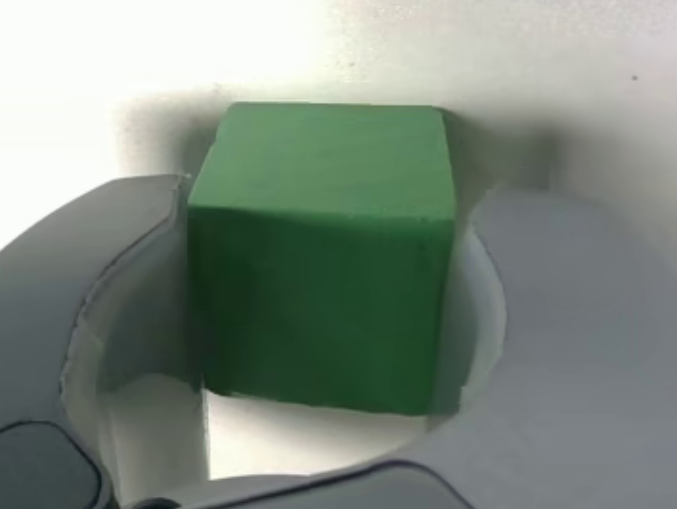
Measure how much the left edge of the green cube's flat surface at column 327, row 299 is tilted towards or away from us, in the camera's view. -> away from us by 5°
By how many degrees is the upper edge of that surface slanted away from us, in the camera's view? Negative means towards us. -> -31
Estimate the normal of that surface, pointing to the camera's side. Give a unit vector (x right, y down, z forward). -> x=-0.06, y=0.46, z=-0.89
